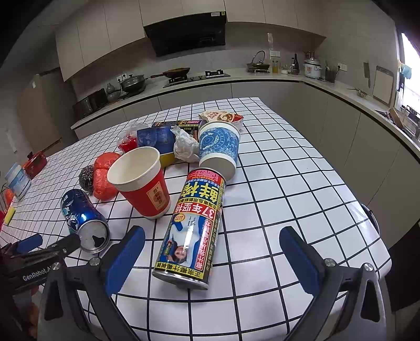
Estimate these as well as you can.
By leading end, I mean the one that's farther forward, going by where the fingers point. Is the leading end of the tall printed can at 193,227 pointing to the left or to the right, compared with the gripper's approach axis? To the right.
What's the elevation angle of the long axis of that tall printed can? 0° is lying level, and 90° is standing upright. 0 deg.
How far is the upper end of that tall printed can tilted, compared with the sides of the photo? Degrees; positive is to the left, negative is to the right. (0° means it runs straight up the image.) -15
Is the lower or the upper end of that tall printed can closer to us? The lower end.
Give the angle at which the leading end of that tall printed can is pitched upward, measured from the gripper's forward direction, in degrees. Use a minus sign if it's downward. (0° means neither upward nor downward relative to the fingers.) 30
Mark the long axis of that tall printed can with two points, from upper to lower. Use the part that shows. 210,168 and 178,285
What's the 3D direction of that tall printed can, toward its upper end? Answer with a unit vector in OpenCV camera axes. [0.18, -0.65, 0.74]
